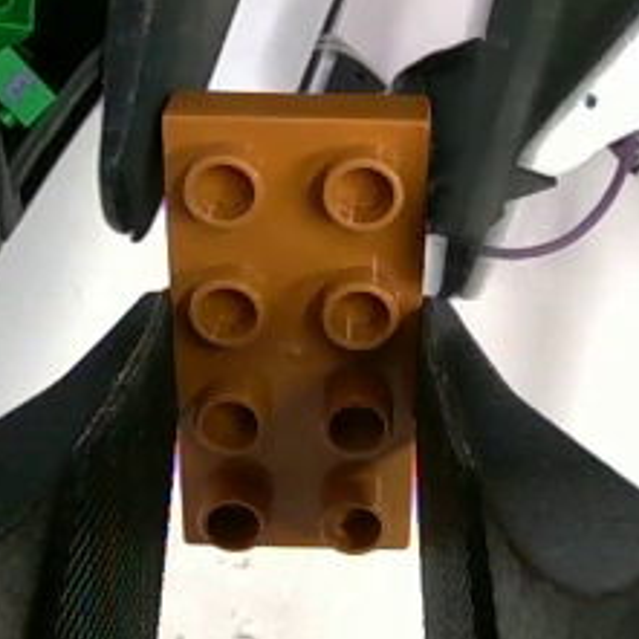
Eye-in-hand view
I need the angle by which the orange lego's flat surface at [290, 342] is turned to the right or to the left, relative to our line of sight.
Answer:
Left by 2 deg.
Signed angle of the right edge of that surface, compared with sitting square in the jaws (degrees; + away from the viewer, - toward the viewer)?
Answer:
1
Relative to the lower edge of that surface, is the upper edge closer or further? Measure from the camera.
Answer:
Closer.
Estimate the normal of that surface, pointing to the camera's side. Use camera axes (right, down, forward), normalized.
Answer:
(-0.01, 0.42, -0.91)
